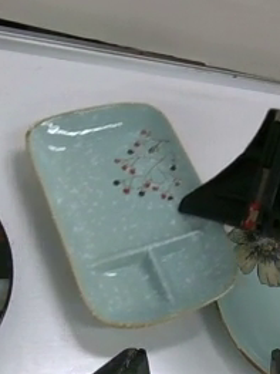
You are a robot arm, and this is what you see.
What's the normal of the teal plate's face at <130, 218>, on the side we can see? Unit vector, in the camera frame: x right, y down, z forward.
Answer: (0.20, -0.56, -0.80)
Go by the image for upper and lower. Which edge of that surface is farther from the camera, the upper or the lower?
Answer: The upper edge.
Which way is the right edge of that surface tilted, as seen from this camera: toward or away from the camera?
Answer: Away from the camera.
